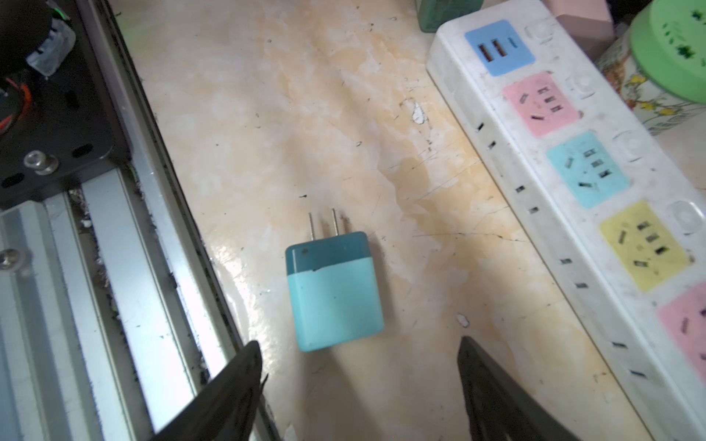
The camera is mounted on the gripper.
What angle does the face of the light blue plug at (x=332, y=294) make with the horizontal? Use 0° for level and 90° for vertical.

5°

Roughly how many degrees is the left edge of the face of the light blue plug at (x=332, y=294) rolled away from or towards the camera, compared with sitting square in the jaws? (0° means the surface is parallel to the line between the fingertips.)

towards by 5°

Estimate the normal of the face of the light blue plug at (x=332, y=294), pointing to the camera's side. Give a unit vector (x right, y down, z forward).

(0.08, -0.20, -0.98)

